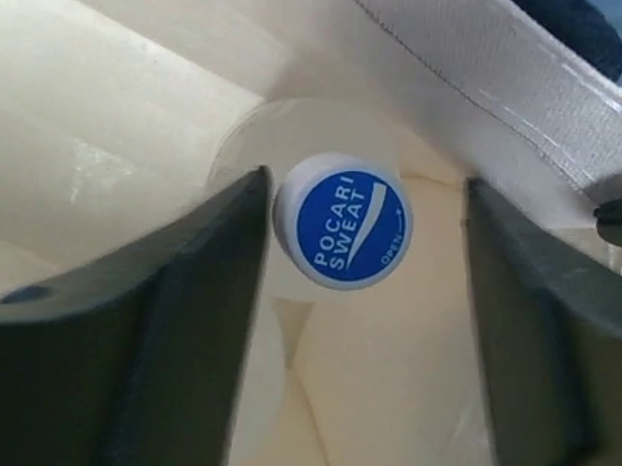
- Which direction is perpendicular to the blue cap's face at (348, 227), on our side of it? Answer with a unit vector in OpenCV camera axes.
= [0.13, 0.17, -0.98]
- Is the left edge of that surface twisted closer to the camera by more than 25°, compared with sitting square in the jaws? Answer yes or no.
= No.
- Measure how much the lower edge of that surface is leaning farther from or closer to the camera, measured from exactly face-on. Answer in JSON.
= {"direction": "farther", "degrees": 9}
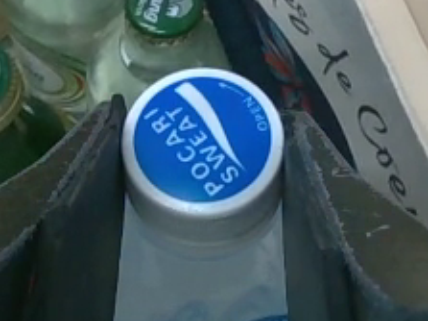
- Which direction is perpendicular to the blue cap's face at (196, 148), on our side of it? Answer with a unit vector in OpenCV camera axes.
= [-0.02, -0.41, -0.91]
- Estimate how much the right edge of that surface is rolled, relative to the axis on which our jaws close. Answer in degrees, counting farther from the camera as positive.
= 1
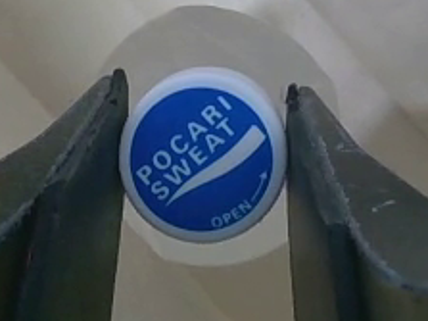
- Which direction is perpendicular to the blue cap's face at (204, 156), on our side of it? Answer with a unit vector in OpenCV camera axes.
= [-0.05, 0.05, -1.00]
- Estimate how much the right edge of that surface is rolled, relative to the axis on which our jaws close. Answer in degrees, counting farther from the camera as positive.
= -1
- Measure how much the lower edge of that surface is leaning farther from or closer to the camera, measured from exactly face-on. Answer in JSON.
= {"direction": "farther", "degrees": 3}
